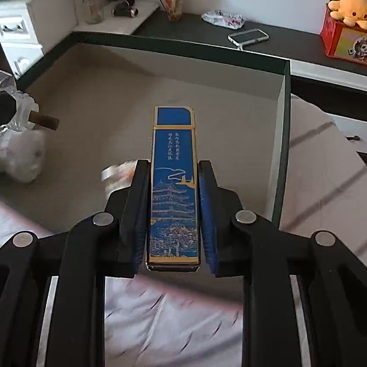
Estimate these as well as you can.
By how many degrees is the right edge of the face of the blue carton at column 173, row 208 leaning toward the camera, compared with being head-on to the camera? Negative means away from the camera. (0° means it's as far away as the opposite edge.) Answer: -3
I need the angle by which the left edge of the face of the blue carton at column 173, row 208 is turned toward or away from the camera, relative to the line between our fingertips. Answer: 2 degrees toward
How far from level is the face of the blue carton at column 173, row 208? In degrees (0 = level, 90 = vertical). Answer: 7 degrees
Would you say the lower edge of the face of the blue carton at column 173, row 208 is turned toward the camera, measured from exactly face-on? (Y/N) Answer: Y
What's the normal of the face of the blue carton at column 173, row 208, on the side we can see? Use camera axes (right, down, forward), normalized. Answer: [0.07, -0.58, -0.81]
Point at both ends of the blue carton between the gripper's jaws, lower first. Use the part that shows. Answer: column 175, row 271 and column 173, row 106
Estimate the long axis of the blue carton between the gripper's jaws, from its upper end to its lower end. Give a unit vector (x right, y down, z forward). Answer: [0.03, 0.82, -0.57]
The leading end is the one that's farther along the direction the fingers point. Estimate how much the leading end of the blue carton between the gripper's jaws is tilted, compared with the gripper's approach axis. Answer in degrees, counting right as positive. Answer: 0
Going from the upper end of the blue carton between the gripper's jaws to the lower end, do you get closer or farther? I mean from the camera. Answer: closer
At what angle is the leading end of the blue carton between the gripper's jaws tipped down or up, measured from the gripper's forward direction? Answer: 23 degrees up
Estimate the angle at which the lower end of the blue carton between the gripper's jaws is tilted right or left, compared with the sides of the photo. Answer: 0 degrees
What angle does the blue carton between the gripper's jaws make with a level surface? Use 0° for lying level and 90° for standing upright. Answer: 4 degrees
